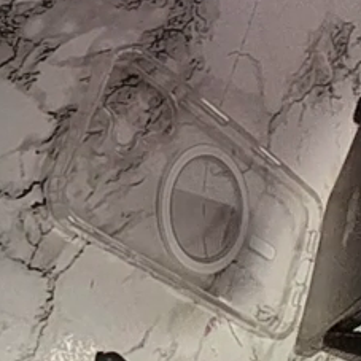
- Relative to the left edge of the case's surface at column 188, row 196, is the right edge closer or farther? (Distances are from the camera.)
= Farther
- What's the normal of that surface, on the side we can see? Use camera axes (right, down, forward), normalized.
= (0.66, -0.10, -0.74)
